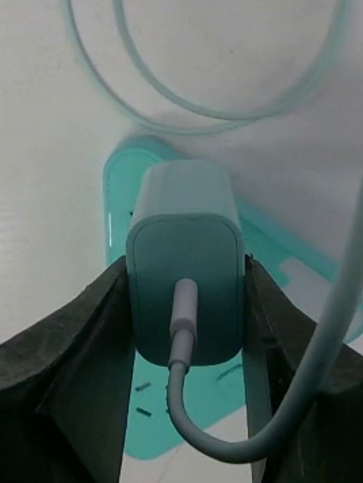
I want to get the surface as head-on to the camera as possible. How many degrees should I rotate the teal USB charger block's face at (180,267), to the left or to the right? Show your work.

Normal (right, down, forward): x=0.02, y=0.32, z=-0.95
Result: turn it to the left by 1°

